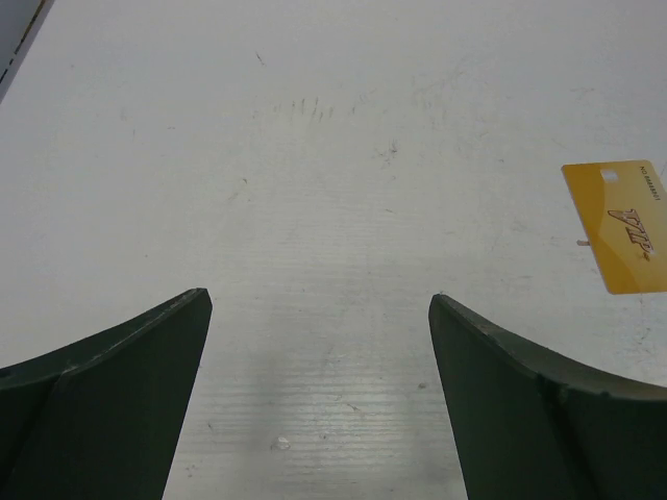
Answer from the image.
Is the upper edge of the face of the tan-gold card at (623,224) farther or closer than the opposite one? farther
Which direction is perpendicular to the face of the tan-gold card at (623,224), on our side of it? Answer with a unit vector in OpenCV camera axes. (-0.05, -0.47, -0.88)
